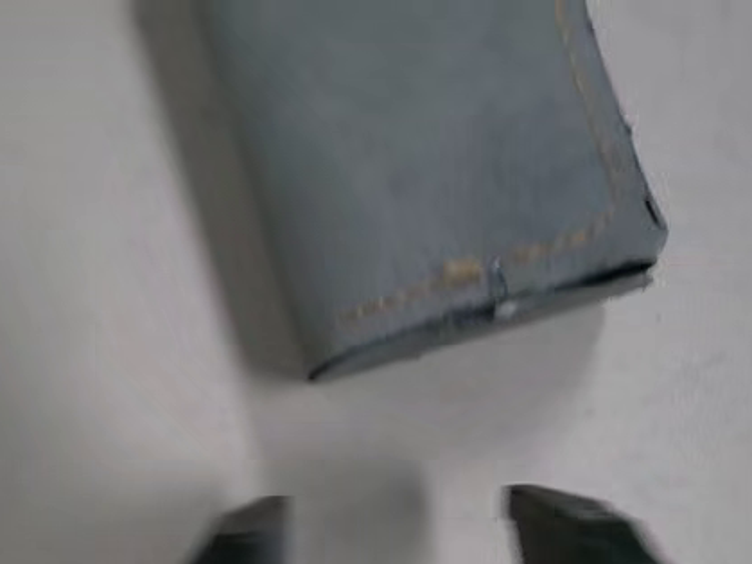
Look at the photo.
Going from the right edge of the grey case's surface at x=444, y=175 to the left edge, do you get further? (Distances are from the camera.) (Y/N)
N
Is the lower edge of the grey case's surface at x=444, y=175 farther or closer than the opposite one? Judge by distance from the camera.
closer
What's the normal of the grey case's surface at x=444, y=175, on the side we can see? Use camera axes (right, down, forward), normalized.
[0.07, -0.35, -0.94]
